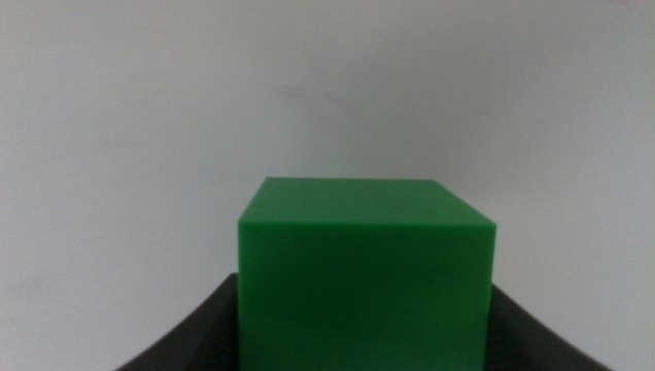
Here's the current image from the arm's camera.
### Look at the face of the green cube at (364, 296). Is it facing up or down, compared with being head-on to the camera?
down

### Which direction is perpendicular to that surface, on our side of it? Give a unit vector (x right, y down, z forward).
x=0.01, y=0.15, z=-0.99

